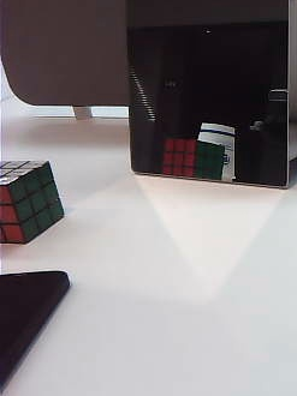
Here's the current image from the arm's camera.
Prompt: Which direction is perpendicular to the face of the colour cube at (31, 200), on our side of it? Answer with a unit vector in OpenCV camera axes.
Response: x=0.87, y=0.01, z=-0.50

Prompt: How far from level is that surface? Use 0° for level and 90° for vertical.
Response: 89°

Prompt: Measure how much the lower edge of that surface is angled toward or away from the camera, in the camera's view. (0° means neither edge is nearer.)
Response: 1° away from the camera

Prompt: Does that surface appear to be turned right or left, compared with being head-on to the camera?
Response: right

